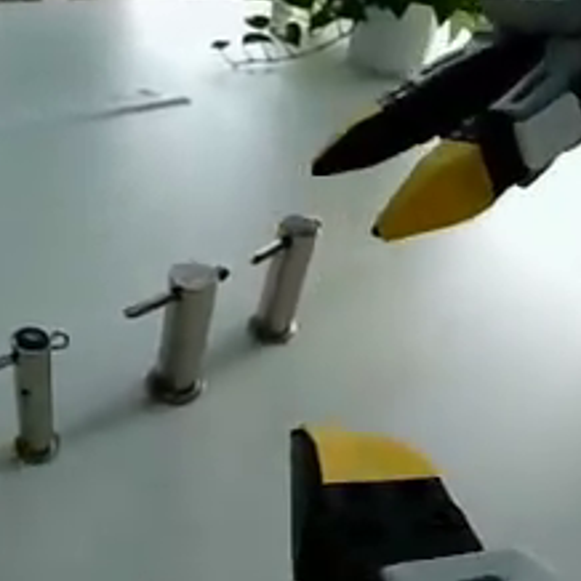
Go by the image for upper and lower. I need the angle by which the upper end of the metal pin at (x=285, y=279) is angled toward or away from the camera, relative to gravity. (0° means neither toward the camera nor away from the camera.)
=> Away from the camera by 2 deg.
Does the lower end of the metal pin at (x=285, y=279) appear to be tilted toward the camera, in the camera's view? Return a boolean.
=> False
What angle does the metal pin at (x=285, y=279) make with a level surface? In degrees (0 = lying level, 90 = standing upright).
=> 88 deg.
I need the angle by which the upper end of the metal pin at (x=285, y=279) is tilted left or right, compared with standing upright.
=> Left by 1 deg.
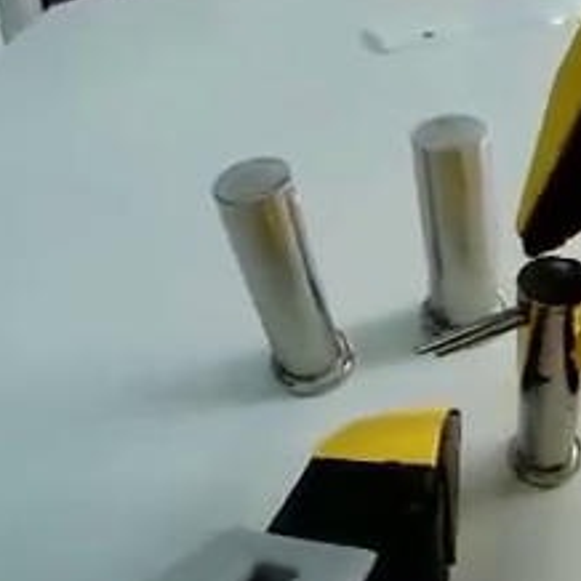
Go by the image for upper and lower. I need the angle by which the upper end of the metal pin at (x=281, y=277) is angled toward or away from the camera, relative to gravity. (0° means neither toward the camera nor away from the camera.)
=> Away from the camera by 1 deg.
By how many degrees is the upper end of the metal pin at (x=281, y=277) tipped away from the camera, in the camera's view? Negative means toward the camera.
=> -41
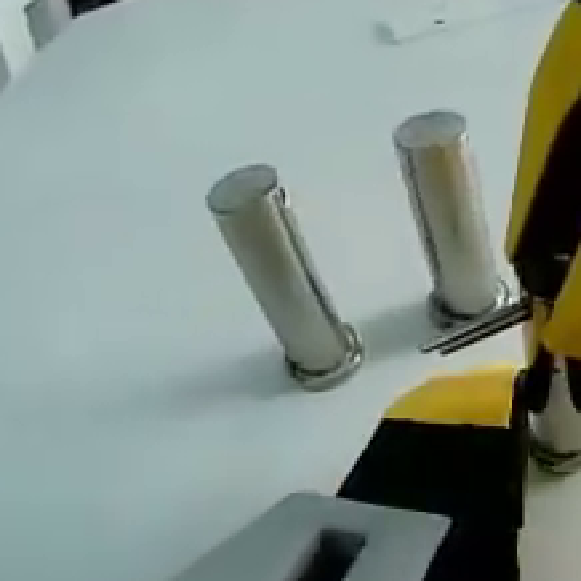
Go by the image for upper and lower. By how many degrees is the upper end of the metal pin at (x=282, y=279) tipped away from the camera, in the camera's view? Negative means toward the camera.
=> -39
